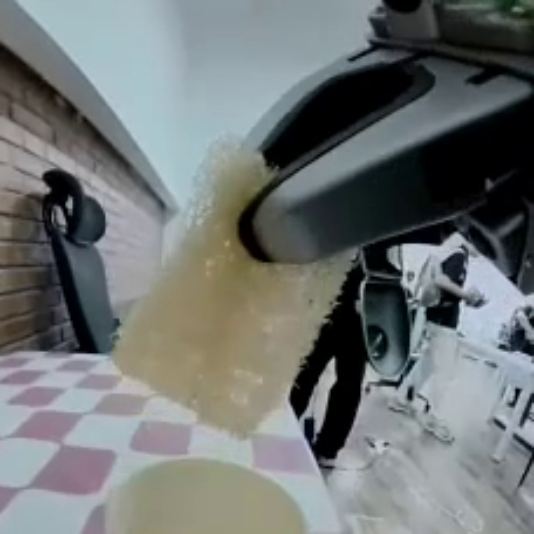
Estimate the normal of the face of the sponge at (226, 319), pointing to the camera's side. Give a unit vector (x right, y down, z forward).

[0.39, 0.19, -0.90]

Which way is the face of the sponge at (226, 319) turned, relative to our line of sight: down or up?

down

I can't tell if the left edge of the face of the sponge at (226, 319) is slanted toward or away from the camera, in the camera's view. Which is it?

toward

